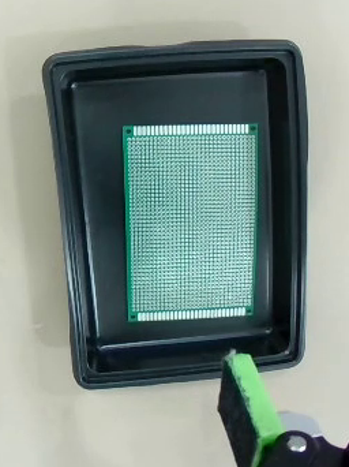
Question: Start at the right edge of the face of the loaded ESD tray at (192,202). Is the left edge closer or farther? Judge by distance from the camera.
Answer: Closer

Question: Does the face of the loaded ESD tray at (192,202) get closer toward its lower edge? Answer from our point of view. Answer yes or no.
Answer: No

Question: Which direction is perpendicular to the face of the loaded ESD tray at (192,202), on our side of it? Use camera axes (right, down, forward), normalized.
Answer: [0.13, 0.25, -0.96]

